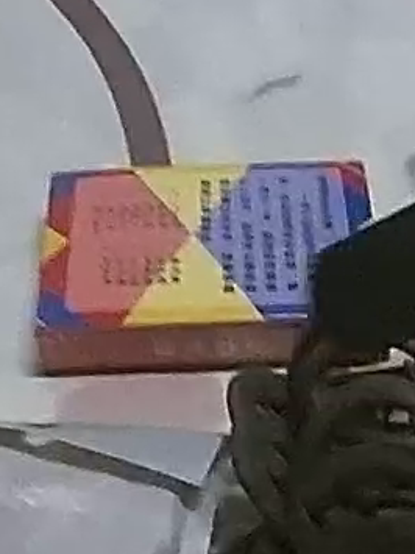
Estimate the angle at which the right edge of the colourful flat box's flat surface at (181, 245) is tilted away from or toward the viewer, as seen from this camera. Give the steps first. Normal (right, down, forward): (-0.04, -0.67, -0.74)
Result: Toward by 5°
